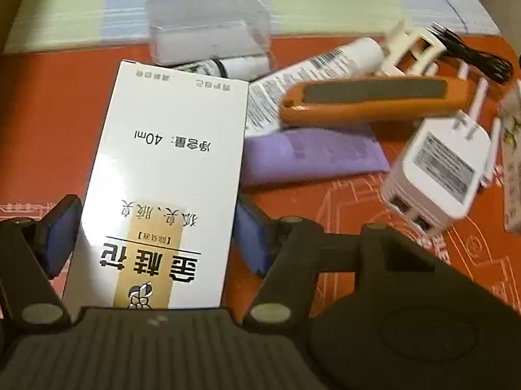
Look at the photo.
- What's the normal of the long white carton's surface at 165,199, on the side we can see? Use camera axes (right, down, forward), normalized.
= [0.27, -0.22, -0.94]
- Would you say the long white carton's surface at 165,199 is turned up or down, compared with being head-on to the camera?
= up
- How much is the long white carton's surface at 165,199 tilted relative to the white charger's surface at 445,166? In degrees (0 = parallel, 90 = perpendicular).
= 11°
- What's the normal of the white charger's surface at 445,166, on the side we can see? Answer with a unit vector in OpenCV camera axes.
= [0.19, -0.40, -0.90]
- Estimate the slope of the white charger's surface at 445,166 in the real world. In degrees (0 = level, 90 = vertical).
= 2°
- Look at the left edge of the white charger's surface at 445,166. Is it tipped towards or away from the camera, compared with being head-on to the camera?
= towards the camera
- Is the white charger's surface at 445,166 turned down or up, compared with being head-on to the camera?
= up
